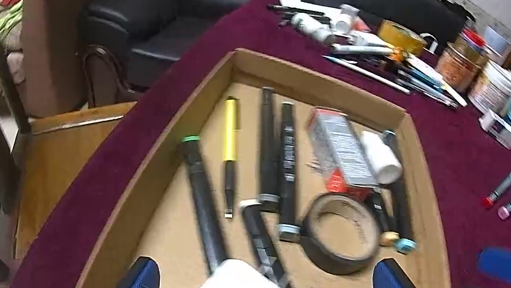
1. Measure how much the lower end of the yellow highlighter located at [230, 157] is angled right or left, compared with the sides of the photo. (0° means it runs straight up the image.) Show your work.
Ends: lower [229, 218]; upper [231, 96]
Result: 1 degree left.
